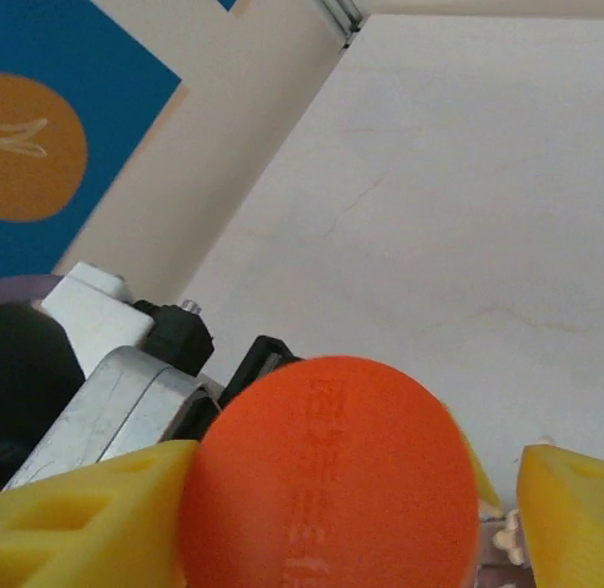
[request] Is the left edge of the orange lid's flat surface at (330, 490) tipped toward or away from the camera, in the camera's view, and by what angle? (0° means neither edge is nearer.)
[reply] away from the camera by 7 degrees
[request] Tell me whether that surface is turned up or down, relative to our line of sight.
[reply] up
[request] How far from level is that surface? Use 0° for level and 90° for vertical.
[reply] 29 degrees
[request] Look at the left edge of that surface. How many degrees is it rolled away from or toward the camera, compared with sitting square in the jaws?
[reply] away from the camera by 4 degrees
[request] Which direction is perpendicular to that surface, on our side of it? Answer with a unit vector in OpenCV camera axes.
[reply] x=-0.17, y=-0.51, z=-0.84
